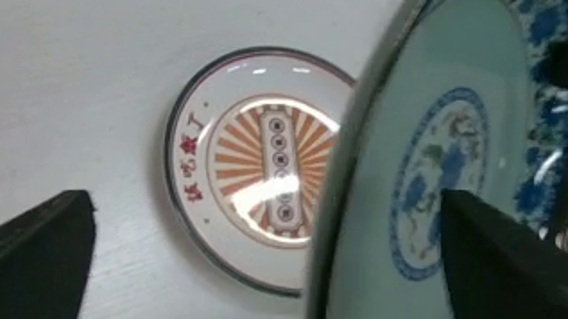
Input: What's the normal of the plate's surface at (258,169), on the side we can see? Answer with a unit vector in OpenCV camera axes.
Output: (0.39, -0.32, -0.86)
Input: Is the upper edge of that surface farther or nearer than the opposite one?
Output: Farther.
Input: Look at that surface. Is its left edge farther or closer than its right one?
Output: Closer.
